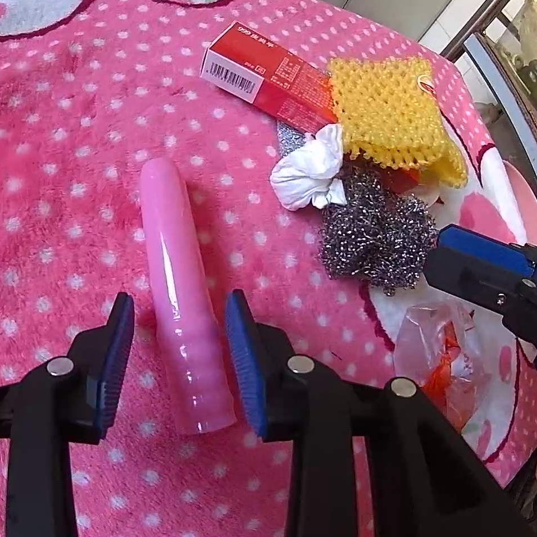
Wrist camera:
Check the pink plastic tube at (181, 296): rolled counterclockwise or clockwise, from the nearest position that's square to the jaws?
Counterclockwise
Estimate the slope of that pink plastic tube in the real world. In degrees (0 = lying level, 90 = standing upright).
3 deg
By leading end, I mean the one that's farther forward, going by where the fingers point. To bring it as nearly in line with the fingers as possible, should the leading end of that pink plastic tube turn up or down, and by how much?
Turn it 50 deg down
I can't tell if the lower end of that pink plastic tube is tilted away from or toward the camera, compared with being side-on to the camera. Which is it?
Toward
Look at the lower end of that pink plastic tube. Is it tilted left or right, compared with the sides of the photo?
Right
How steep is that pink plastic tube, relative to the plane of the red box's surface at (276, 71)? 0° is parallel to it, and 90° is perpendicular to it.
2 deg
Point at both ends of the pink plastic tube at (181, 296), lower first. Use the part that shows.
(208, 432) and (156, 158)
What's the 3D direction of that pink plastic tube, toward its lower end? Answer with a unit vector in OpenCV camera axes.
x=0.26, y=0.94, z=-0.21
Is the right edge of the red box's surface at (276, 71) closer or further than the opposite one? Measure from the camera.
Further
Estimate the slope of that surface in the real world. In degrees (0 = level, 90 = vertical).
2 deg
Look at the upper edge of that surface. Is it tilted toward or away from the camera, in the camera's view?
Away
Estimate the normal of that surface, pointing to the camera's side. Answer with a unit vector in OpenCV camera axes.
x=0.41, y=-0.28, z=-0.87
